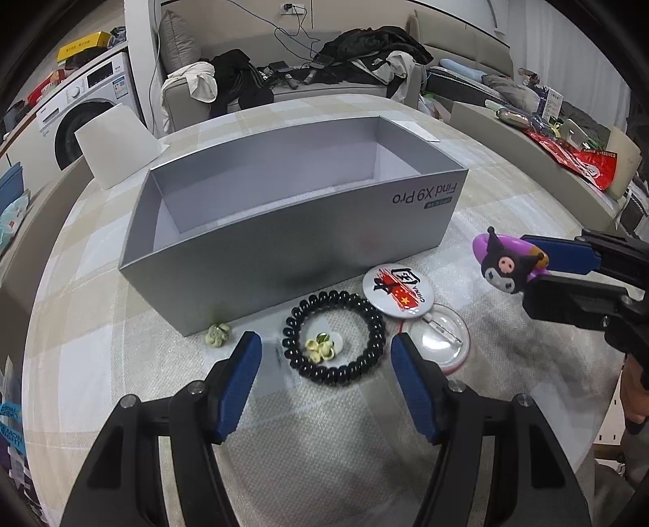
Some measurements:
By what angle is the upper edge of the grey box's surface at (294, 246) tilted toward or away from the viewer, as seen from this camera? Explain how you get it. Normal (right, down, forward): (0.39, 0.70, -0.60)
Result: 44° toward.
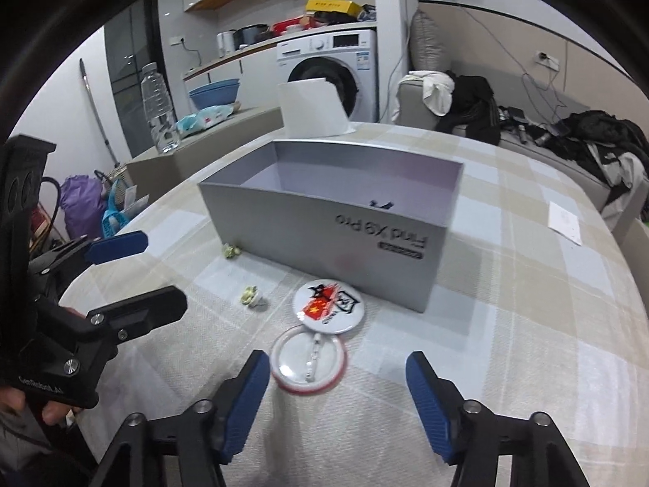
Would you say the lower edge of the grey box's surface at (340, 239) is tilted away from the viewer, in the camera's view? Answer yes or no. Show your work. Normal (right, down, forward): (-0.50, 0.58, -0.64)
Result: Yes.
